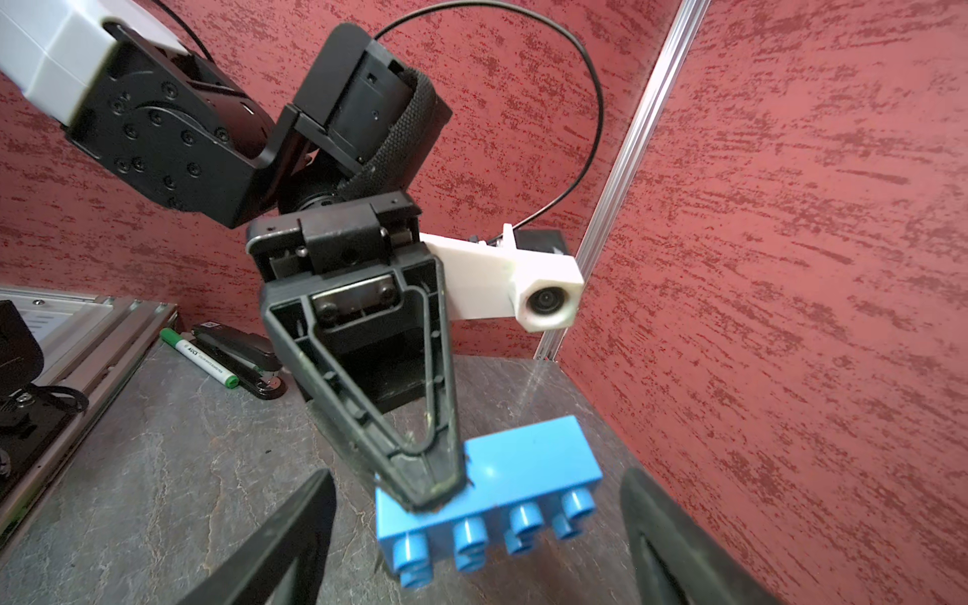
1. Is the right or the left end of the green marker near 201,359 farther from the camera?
left
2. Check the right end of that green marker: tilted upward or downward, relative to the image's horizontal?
down
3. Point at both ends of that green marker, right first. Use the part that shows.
237,385 and 161,330
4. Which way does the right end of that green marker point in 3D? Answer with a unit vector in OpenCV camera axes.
x=0.88, y=0.41, z=-0.22
